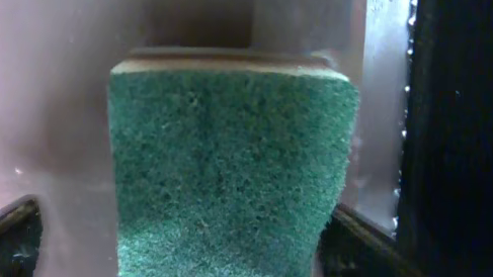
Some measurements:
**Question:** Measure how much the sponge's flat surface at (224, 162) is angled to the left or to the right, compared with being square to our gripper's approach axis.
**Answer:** to the left by 3°

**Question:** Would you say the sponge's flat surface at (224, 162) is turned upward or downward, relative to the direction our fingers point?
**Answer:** upward

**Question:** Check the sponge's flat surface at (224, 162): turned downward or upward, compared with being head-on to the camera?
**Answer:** downward

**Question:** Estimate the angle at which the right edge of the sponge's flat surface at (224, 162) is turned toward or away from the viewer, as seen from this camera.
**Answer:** away from the viewer by 5°

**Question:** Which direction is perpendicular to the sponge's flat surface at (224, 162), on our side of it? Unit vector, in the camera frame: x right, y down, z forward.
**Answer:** x=0.14, y=0.40, z=-0.91

